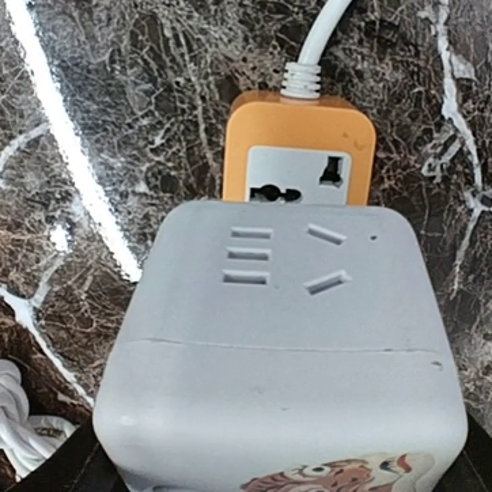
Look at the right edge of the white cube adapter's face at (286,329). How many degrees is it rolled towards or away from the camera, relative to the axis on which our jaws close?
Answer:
2 degrees away
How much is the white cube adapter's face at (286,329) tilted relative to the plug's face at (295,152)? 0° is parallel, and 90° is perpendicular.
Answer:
76 degrees
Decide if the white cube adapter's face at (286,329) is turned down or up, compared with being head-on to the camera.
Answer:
up
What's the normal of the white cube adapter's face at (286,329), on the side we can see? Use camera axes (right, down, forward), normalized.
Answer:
(-0.01, -0.78, -0.62)
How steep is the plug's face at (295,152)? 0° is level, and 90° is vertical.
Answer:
1 degree
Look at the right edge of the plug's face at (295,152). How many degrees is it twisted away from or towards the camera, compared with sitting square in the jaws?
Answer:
3 degrees away
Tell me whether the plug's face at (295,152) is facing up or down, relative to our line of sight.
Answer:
down
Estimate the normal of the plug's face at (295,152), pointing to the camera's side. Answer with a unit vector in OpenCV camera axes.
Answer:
(-0.03, 0.41, -0.91)
